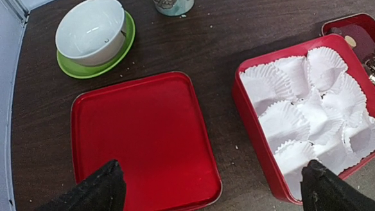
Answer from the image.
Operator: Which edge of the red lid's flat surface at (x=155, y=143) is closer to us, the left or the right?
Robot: right
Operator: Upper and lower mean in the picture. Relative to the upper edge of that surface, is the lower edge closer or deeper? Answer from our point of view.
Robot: closer
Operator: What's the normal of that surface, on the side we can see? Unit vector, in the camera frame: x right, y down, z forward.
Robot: x=-0.09, y=-0.34, z=-0.94
